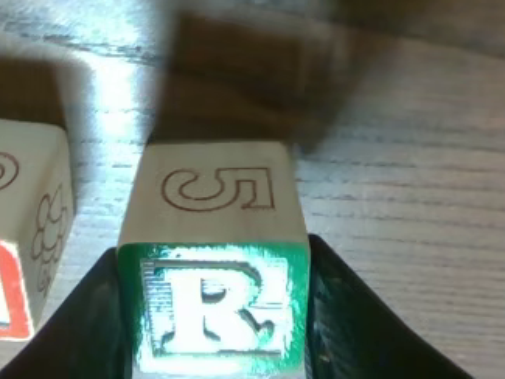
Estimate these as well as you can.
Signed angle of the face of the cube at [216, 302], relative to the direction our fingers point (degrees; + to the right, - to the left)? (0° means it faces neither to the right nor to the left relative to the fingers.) -1
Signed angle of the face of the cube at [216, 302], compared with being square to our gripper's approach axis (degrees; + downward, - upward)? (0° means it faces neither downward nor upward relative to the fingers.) -6
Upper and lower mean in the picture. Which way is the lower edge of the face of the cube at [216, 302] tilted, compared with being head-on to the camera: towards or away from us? away from us
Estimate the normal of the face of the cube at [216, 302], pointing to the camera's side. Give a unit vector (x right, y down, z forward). [0.07, 0.48, -0.88]
